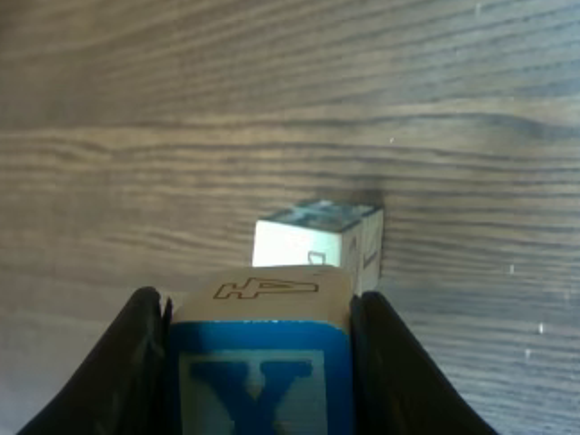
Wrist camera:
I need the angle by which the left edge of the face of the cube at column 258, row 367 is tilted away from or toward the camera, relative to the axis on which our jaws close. 5° away.
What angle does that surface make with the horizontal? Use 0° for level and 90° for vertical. 18°.
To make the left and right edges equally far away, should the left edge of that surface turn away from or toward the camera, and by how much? Turn it 8° toward the camera.
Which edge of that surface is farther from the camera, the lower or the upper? Lower.
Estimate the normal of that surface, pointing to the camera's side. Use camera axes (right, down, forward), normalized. [-0.08, 0.15, -0.98]
